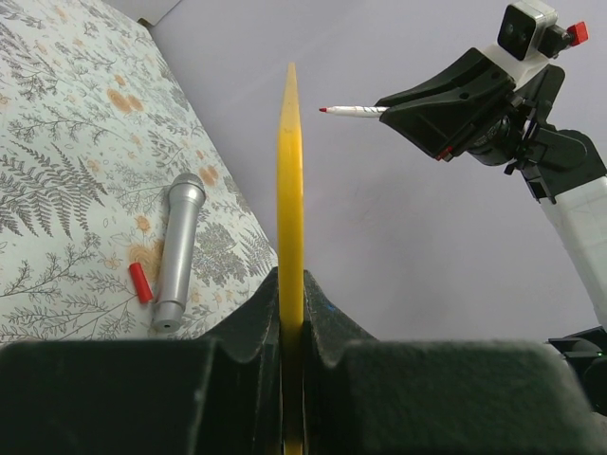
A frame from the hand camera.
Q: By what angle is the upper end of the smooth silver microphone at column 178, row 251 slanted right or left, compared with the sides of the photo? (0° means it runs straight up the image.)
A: Right by 9 degrees.
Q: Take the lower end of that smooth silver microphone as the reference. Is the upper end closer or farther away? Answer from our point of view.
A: Farther away.
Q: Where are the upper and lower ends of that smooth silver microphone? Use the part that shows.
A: column 190, row 173 and column 166, row 332
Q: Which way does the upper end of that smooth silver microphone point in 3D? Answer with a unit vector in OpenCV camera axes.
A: (-0.13, -0.69, 0.72)
